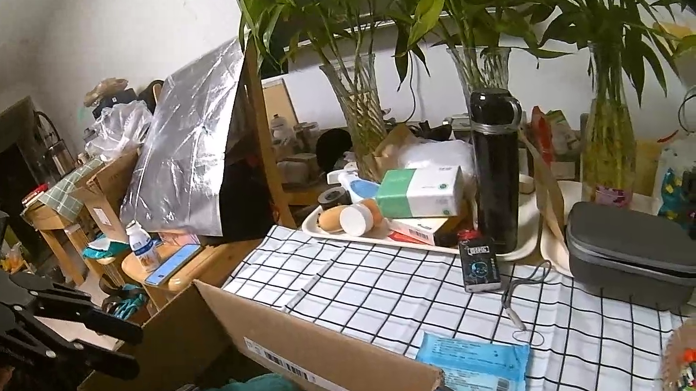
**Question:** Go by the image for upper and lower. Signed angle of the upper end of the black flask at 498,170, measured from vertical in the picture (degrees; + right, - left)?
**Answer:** -3

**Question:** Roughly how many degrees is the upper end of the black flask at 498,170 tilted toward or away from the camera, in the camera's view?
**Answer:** toward by 25°

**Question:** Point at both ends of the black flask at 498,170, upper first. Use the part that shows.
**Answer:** 490,88 and 498,253

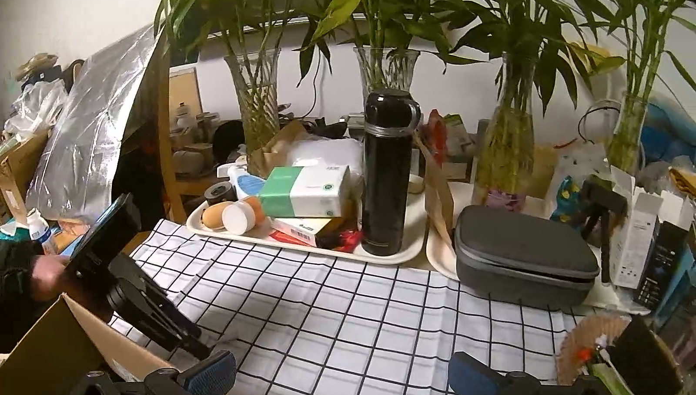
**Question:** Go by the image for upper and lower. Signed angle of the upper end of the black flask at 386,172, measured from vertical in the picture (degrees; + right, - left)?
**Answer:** 4

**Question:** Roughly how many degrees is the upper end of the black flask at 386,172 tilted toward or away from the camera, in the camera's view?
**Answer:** toward by 27°

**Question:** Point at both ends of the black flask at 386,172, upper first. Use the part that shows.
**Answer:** 391,89 and 380,256

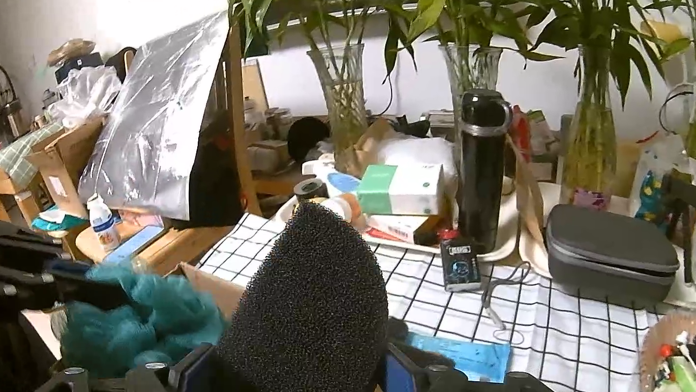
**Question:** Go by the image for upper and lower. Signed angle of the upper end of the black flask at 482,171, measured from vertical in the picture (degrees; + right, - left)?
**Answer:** 3

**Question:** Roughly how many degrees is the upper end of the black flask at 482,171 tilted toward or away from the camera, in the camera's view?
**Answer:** toward by 25°

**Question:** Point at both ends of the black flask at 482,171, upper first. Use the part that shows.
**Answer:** 484,88 and 475,253

